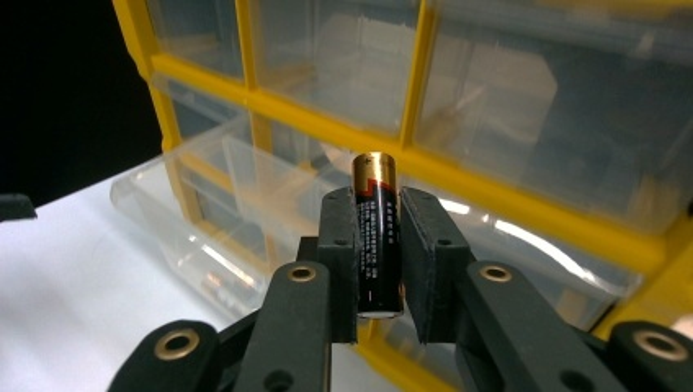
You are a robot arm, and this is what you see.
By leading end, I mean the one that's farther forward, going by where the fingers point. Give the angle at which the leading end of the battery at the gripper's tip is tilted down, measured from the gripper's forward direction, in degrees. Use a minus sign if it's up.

-41

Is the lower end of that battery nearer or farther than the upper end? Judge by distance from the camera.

Nearer

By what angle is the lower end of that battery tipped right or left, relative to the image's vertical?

Right by 4°

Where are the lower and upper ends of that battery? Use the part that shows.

(x=383, y=317) and (x=372, y=152)

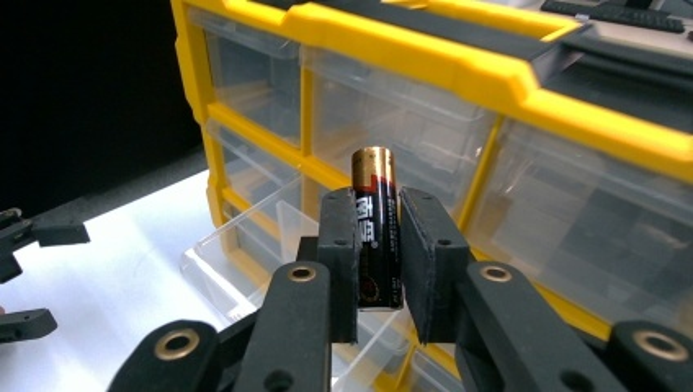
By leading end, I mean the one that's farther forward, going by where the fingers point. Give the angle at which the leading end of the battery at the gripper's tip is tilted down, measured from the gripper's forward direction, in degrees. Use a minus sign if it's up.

-54

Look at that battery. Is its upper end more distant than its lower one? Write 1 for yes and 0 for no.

1

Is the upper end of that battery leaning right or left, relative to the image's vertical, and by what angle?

Left by 3°

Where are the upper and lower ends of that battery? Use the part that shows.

(x=373, y=147) and (x=383, y=309)

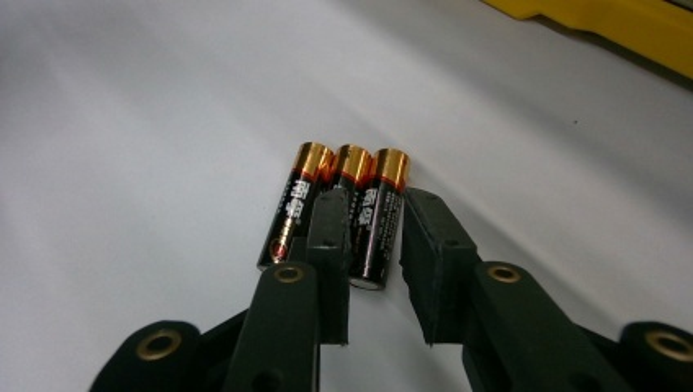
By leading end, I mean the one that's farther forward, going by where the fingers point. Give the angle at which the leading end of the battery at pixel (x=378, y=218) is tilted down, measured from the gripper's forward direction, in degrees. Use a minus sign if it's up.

-50

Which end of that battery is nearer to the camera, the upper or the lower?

Lower

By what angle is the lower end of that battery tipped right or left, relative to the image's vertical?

Left by 12°

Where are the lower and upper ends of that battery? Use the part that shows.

(x=363, y=288) and (x=393, y=149)

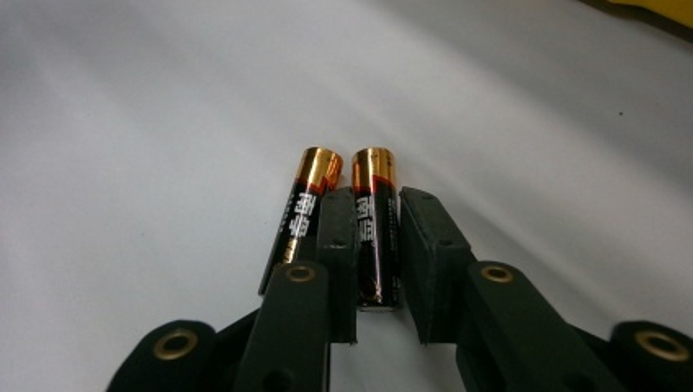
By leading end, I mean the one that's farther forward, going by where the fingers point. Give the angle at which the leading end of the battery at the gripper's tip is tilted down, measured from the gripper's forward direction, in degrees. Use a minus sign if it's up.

-47

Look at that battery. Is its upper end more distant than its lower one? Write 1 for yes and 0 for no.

1

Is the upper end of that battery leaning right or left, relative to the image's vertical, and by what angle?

Left by 4°

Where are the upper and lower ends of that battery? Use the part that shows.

(x=371, y=147) and (x=383, y=311)

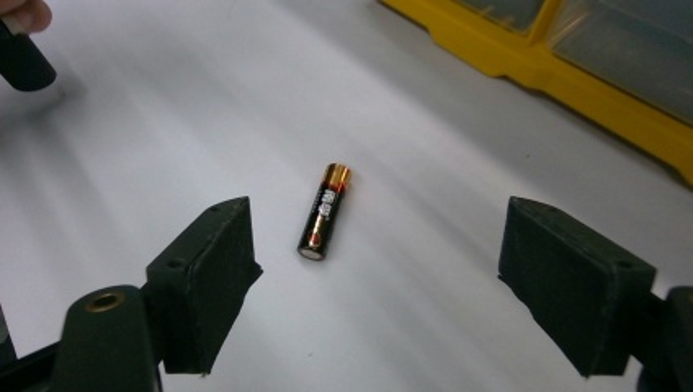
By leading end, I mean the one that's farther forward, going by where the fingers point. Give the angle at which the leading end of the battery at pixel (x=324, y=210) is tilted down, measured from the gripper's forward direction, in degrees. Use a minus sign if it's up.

-44

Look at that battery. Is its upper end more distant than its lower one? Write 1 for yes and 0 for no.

1

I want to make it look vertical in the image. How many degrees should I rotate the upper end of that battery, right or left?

Turn it left by 19°

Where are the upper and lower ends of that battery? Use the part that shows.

(x=341, y=164) and (x=308, y=258)

